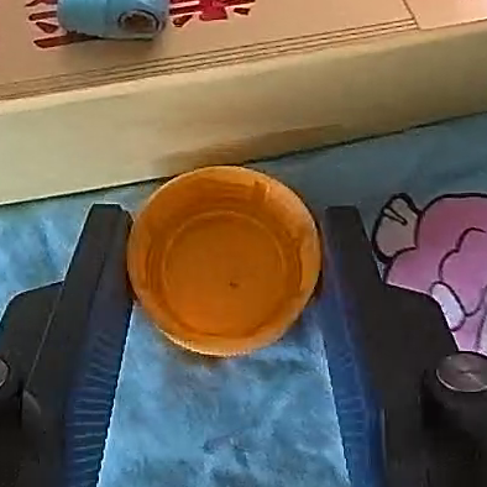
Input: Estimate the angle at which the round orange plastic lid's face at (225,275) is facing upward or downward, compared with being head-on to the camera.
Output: upward by 2 degrees
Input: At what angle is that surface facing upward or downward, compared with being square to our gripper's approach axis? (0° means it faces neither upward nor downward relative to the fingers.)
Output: upward by 36 degrees
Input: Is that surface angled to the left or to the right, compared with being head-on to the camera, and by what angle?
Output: to the right by 9 degrees
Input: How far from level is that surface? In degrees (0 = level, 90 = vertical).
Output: 20 degrees
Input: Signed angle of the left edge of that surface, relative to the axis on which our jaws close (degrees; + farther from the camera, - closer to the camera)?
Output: -8
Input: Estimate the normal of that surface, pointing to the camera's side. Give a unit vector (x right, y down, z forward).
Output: [0.17, -0.07, -0.98]
